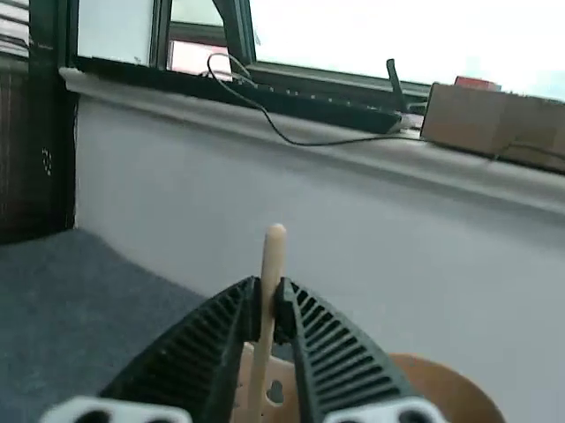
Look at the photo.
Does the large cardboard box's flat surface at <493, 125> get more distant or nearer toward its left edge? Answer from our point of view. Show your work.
Normal (right, down, forward): (-0.58, 0.24, -0.78)
Result: More distant
